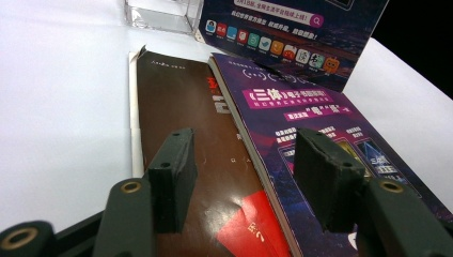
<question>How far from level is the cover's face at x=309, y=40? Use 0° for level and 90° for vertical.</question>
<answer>68 deg</answer>
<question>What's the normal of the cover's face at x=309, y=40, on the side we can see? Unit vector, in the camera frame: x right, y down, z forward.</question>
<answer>[-0.13, 0.35, -0.93]</answer>
